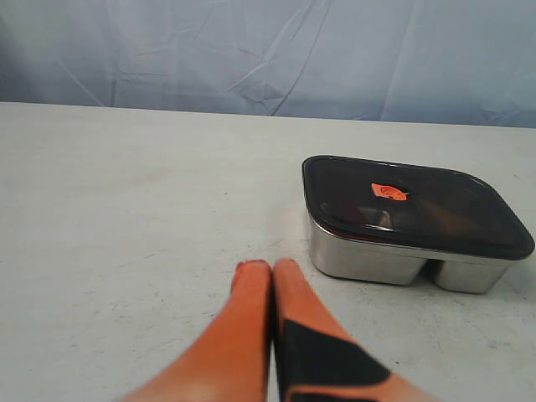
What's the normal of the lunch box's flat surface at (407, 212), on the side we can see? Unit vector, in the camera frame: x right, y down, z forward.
(0.12, -0.83, -0.55)
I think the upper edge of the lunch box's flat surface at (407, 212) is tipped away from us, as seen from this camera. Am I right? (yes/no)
Yes
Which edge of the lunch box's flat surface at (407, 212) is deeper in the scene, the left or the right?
Right
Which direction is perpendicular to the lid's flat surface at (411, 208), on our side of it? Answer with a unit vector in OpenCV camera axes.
(0.12, -0.83, -0.55)
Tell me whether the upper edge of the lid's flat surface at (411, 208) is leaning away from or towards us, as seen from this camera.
Away
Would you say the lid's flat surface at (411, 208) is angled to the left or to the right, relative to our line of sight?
Right
